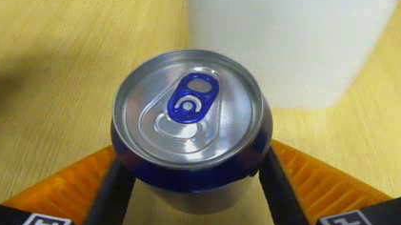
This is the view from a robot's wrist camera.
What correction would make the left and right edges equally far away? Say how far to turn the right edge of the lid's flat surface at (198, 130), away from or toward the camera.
Turn it away from the camera by 3°.
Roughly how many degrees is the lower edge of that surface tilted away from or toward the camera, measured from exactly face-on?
Toward by 8°.
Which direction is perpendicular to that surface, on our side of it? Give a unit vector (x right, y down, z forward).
(-0.04, -0.21, -0.98)
